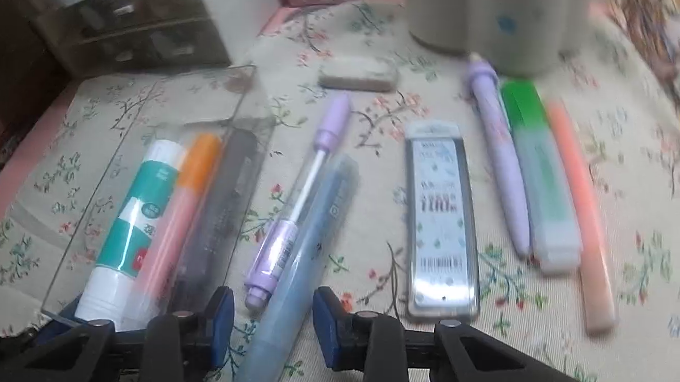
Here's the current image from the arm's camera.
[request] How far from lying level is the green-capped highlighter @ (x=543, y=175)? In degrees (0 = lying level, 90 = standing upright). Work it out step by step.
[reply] Ends: upper (x=515, y=79); lower (x=560, y=273)
Axis, lower to upper (right, down, forward): (0.12, -0.82, 0.57)
Up: (-0.14, -0.55, -0.83)
Result: 2 degrees
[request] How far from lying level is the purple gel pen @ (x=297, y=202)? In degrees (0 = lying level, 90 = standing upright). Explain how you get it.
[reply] Ends: lower (x=248, y=309); upper (x=346, y=94)
Axis, upper to lower (right, down, forward): (-0.31, 0.78, -0.54)
Up: (-0.14, -0.55, -0.83)
Result: 4 degrees
